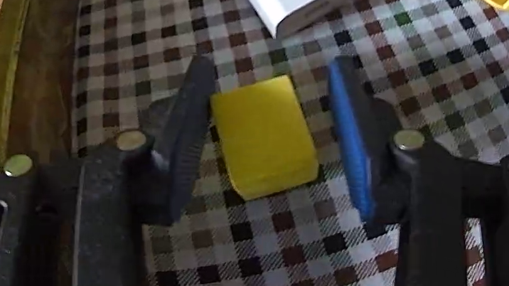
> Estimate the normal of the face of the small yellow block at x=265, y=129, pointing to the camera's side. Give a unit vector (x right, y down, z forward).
[-0.10, -0.17, -0.98]
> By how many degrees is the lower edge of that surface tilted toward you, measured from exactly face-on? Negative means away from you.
12
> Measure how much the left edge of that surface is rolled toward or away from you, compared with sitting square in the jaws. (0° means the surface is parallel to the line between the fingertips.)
4° away from me
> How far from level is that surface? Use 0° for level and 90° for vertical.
7°
